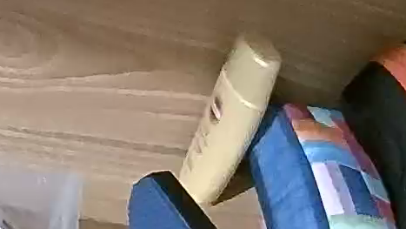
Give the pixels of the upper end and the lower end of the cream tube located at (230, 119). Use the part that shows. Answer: (262, 37) and (193, 199)
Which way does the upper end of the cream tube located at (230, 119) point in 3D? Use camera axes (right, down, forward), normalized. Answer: x=0.32, y=-0.79, z=-0.52
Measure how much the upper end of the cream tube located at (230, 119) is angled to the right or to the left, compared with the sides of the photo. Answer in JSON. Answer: {"direction": "right", "degrees": 23}
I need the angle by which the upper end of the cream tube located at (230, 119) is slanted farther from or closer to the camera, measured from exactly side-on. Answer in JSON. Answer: {"direction": "closer", "degrees": 31}
